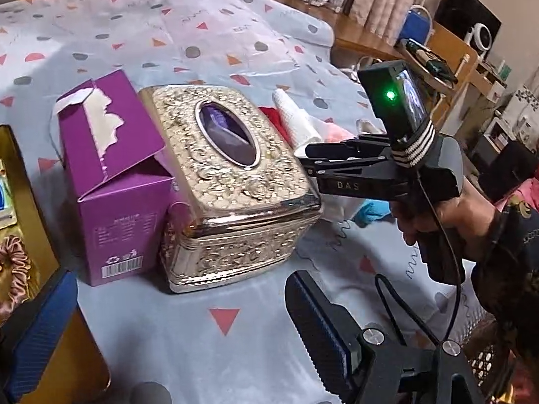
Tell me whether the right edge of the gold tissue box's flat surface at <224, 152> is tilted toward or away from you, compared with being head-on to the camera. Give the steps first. Normal (right, down, forward): x=0.38, y=-0.61, z=-0.70
Result: away
